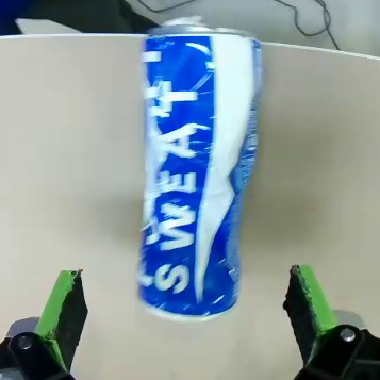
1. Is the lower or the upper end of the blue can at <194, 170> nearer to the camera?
the upper end
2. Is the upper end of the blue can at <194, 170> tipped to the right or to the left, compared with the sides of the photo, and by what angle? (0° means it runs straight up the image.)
4 degrees to the right
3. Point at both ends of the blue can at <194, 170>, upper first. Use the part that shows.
<203, 23> and <184, 317>
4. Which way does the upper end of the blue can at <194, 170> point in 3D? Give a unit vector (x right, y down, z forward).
x=0.06, y=-0.95, z=-0.30
